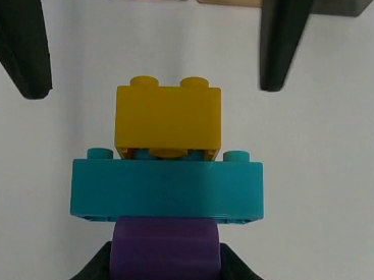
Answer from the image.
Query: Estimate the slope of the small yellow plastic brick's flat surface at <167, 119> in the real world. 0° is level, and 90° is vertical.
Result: 10°
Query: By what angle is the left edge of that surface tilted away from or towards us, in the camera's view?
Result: towards us by 2°
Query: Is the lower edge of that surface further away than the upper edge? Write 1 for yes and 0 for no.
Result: 0
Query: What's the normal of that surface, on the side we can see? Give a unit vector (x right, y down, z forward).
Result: x=0.08, y=-0.18, z=-0.98
